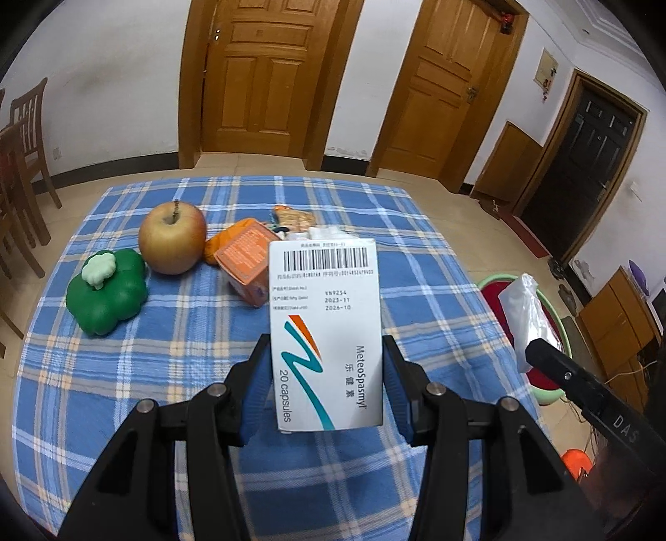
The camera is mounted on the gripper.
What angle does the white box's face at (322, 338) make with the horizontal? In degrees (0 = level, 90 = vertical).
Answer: 37 degrees
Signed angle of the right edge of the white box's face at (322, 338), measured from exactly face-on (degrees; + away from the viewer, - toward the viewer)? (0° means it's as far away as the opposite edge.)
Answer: 0
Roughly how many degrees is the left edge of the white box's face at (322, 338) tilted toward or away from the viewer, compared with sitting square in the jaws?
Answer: 1 degree toward the viewer
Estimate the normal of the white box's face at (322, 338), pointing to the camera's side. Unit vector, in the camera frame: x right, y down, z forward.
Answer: (0.05, -0.16, -0.99)
